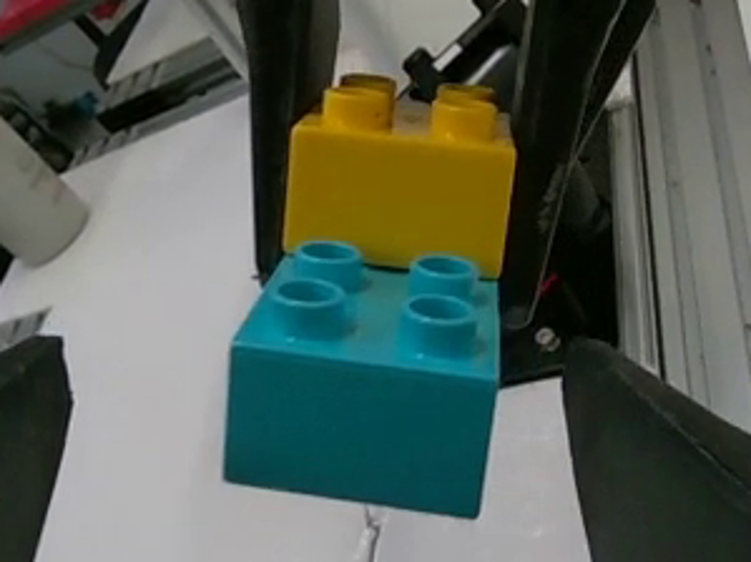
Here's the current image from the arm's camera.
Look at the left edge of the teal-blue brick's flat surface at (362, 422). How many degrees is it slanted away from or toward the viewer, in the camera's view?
Away by 8 degrees.
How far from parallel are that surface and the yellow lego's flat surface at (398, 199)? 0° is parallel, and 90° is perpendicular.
0 degrees.
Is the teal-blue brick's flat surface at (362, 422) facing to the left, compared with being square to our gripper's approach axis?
Yes.
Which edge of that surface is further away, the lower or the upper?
Lower.
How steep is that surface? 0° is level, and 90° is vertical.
64 degrees.
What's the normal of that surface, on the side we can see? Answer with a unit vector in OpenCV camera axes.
(-0.11, 0.30, -0.95)
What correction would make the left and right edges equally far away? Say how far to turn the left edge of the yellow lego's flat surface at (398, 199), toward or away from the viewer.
Turn it toward the viewer by 5 degrees.
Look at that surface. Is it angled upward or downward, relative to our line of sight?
Down.
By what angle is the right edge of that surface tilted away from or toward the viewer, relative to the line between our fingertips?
Toward by 7 degrees.
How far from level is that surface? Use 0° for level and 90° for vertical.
64 degrees.
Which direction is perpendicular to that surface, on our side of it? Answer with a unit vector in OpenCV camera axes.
(-0.12, 0.30, -0.95)
